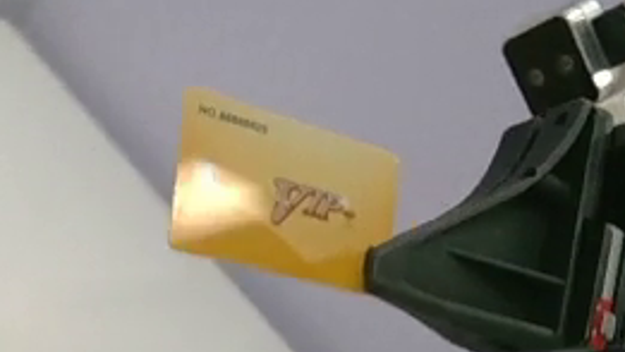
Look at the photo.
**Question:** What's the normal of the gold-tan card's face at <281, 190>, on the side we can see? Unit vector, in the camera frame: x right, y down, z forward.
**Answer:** x=0.47, y=-0.23, z=-0.85

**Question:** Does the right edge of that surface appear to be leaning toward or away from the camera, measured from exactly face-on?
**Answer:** Away

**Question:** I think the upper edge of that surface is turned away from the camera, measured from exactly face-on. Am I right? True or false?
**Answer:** True

